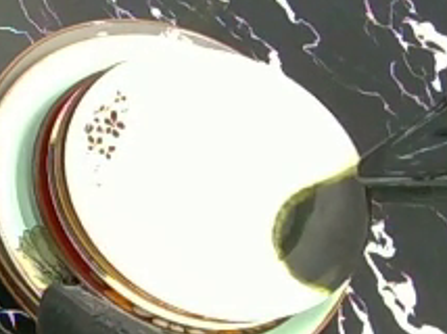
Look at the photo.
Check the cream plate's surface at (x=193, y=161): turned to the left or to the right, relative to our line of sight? Right
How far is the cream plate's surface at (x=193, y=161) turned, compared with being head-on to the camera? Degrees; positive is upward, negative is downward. 20
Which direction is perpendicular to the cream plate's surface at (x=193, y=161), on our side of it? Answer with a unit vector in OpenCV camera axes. (0.38, -0.32, -0.87)
